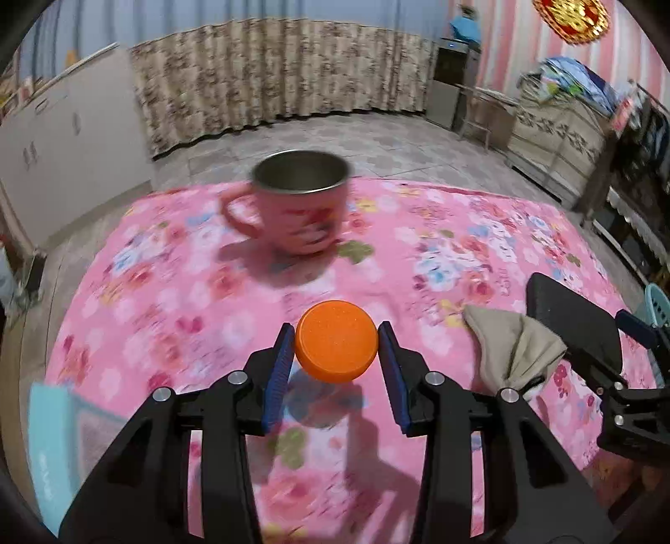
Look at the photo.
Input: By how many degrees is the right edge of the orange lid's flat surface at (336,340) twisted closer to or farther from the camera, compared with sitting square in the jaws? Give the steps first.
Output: Normal (right, down, forward): x=0.11, y=-0.56, z=-0.82
Line between the fingertips: x=1.00, y=0.01, z=0.01
Result: 5 degrees farther
